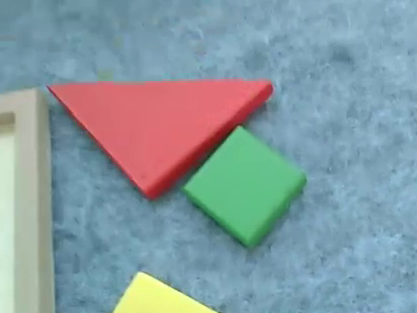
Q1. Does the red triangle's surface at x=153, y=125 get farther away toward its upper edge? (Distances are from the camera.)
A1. Yep.

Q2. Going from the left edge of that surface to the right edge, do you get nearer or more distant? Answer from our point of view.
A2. Nearer.

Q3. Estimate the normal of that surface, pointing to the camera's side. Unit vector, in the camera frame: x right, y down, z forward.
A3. [-0.31, -0.41, -0.86]

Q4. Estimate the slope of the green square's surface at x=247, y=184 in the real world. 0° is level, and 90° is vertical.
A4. 1°.

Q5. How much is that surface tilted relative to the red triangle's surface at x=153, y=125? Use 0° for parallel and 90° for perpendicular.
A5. 2°.

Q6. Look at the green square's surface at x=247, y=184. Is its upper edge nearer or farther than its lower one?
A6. Farther.

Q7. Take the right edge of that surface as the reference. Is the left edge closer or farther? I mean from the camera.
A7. Farther.

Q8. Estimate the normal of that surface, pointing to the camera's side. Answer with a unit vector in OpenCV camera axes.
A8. [-0.29, -0.38, -0.88]

